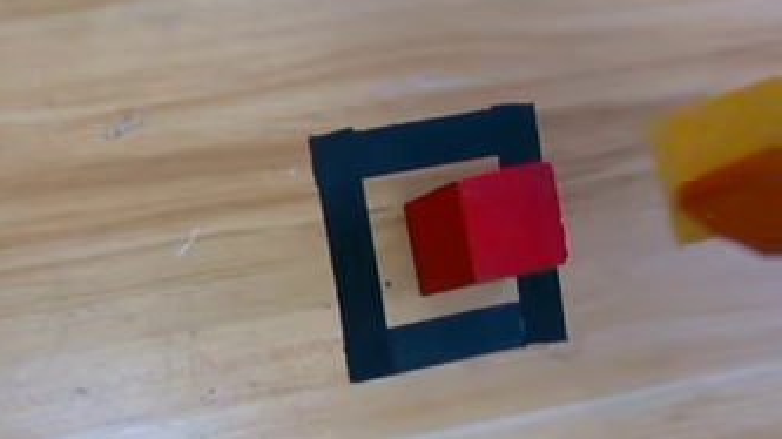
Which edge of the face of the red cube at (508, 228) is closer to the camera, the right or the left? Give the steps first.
Normal (right, down, forward): [0.48, -0.14, -0.87]
Result: Left.
